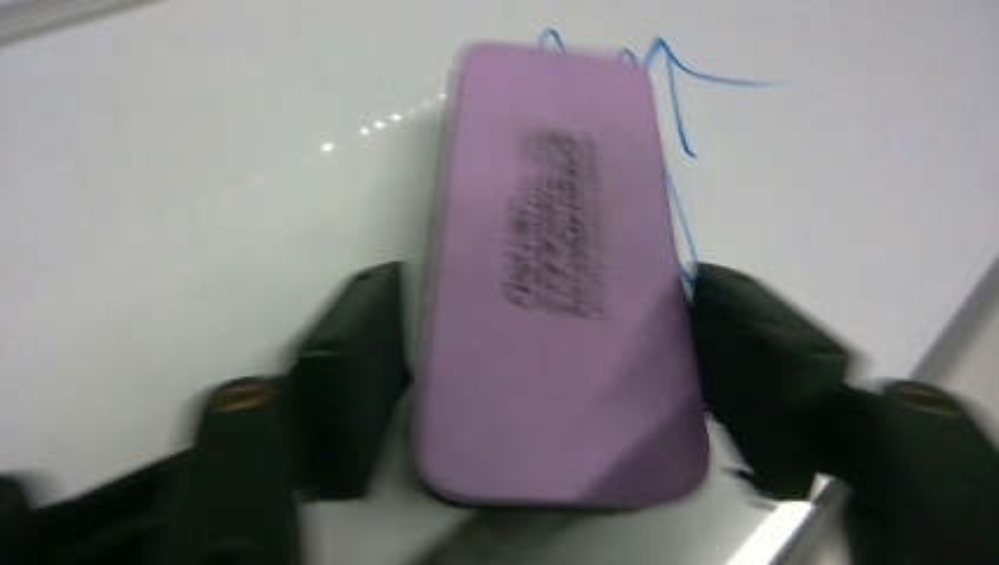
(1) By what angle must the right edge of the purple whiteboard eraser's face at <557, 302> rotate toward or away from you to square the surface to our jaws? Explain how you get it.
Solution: Normal (right, down, forward): [0.12, -0.41, -0.91]
Line between the fingertips: [1.00, 0.01, 0.00]
Result: Turn it 7° toward me
